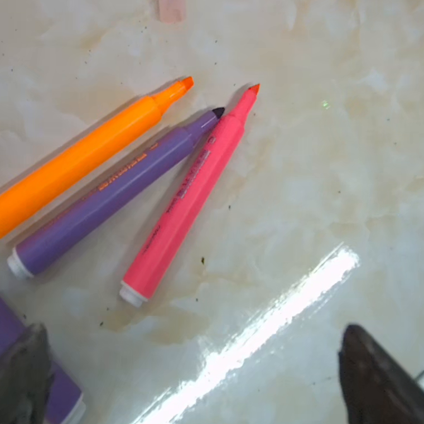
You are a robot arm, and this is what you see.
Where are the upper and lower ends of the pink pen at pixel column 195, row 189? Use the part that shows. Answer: column 256, row 83 and column 129, row 302
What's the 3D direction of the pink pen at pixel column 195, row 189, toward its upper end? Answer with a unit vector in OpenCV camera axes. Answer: x=0.51, y=-0.84, z=0.19
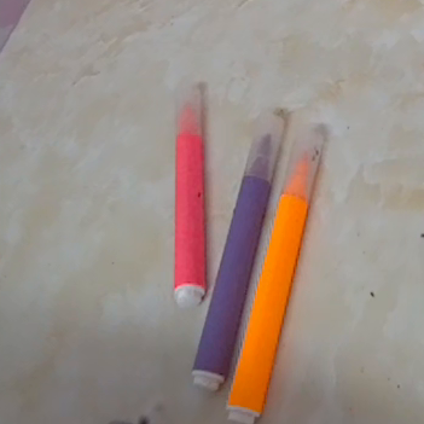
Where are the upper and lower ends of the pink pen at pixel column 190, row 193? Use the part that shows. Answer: column 190, row 85 and column 190, row 306
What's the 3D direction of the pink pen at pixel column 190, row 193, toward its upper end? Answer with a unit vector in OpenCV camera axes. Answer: x=-0.04, y=-0.81, z=0.59
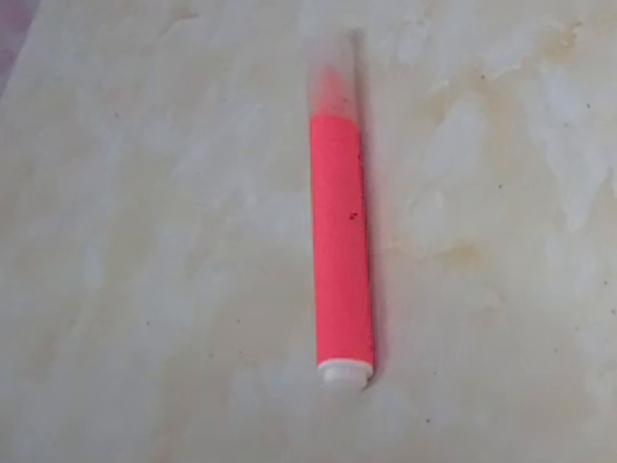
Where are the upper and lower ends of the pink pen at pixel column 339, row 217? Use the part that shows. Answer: column 332, row 34 and column 347, row 390
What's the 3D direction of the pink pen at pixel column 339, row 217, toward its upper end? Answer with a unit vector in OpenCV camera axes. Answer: x=0.01, y=-0.81, z=0.59
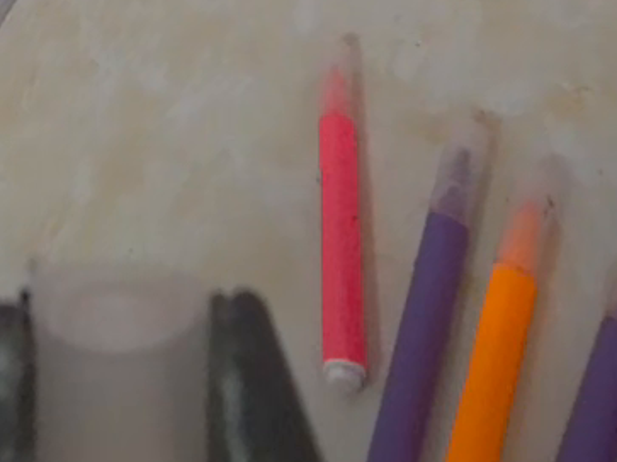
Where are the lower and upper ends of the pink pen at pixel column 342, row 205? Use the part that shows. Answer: column 345, row 391 and column 339, row 36
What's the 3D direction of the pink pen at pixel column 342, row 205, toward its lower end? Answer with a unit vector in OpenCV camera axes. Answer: x=-0.04, y=0.86, z=-0.51
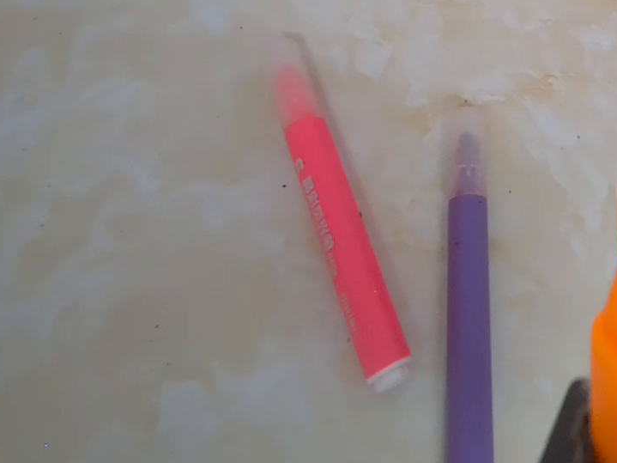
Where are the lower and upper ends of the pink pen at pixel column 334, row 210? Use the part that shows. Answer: column 393, row 385 and column 275, row 36
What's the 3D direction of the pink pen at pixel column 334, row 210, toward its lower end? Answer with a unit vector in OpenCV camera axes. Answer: x=0.31, y=0.89, z=-0.34
